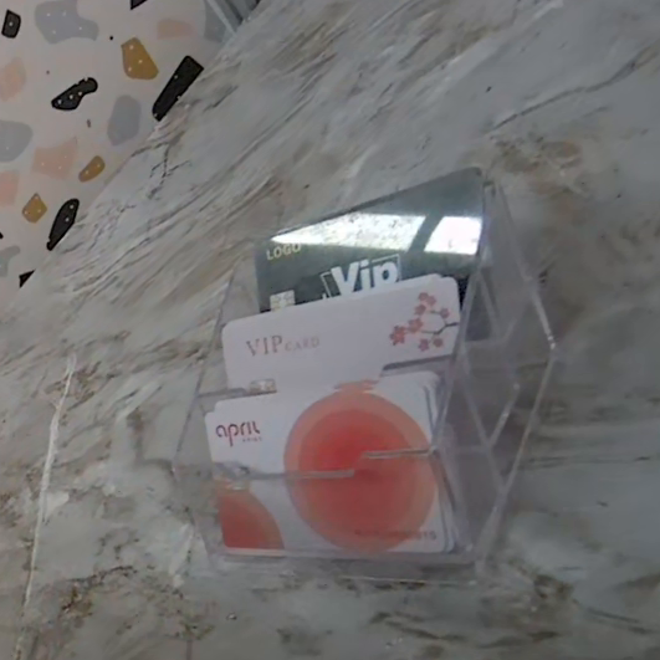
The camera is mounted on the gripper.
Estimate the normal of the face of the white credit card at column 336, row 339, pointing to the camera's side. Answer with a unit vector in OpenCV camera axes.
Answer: [-0.52, -0.09, -0.85]
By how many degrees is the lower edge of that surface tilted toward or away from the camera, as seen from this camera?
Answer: Toward by 6 degrees
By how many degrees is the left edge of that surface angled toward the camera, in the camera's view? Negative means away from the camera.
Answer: -31
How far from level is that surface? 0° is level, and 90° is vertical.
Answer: 39 degrees
